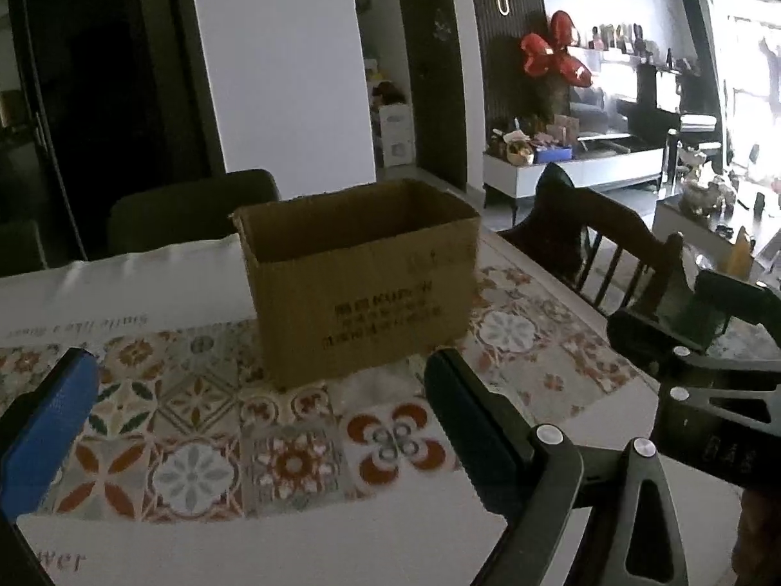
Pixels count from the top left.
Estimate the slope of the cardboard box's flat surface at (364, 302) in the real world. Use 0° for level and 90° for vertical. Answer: 88°.
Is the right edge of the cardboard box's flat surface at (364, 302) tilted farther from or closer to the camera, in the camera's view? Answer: Farther from the camera.
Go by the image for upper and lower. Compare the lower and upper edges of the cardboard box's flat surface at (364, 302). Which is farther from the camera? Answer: The lower edge.
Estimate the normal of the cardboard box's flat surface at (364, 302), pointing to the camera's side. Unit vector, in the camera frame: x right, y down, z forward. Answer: x=0.41, y=0.53, z=-0.74
